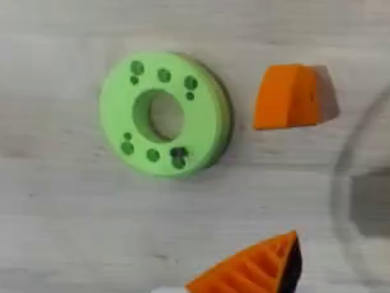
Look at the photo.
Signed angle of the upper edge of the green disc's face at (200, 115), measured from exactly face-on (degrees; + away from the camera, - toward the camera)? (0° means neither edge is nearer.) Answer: -2
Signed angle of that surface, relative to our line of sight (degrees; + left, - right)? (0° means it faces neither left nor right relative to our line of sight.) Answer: 26
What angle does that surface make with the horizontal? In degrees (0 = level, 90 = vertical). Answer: 0°
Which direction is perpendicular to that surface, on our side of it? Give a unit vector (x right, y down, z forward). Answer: [-0.45, 0.09, -0.89]
